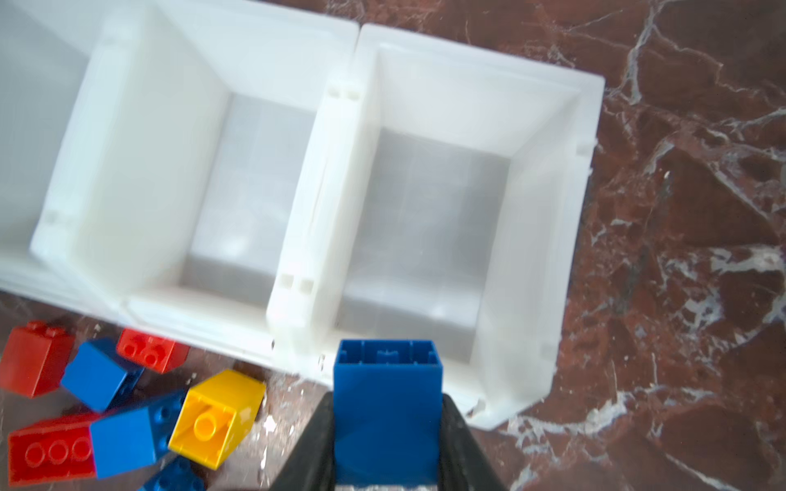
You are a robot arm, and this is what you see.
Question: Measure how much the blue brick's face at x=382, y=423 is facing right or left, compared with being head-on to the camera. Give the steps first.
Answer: Normal (right, down, forward): (0.04, 0.01, -1.00)
Result: 0 deg.

